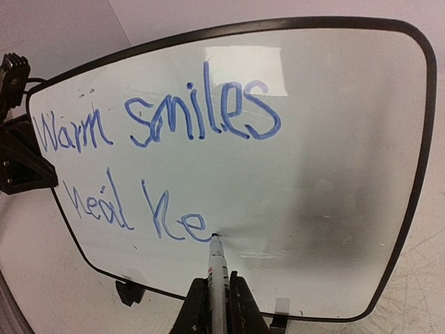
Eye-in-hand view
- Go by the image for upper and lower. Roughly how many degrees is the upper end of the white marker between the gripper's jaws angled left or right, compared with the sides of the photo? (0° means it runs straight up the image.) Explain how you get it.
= Ends: upper [216, 233]; lower [219, 333]
Result: 2 deg left
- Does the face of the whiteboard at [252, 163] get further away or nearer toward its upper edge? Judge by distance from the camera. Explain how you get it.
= Normal (right, down, forward): [-0.31, 0.40, -0.86]
Result: nearer
